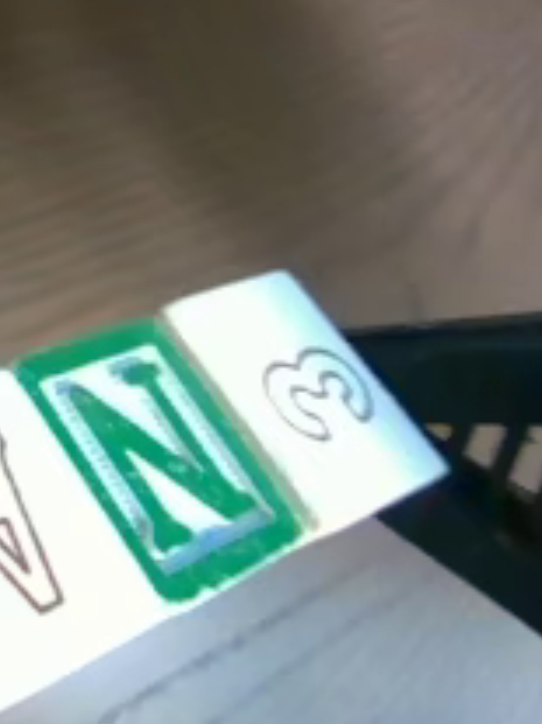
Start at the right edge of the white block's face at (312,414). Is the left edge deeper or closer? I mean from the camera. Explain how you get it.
Normal (right, down, forward): [0.76, -0.43, -0.48]
Result: Closer.
